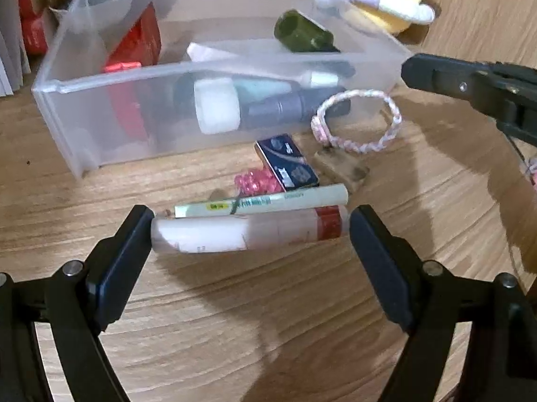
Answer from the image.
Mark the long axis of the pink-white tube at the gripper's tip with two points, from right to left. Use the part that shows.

column 349, row 220 and column 151, row 237

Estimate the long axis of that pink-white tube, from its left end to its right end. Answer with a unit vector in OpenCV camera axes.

[0.98, -0.08, 0.18]

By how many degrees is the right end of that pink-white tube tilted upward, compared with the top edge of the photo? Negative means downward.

5

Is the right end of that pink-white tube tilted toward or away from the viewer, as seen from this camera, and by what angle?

Away by 7 degrees.

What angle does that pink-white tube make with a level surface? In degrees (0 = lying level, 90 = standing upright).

3 degrees.

